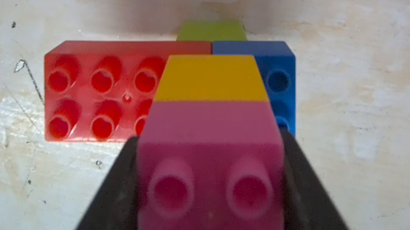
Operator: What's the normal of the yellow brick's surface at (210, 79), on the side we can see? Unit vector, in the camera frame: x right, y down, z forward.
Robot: x=0.02, y=-0.88, z=-0.47
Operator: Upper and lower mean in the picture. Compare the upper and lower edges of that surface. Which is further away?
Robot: upper
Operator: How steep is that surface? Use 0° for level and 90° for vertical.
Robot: 87 degrees
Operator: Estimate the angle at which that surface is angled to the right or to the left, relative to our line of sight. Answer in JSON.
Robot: {"direction": "right", "degrees": 4}
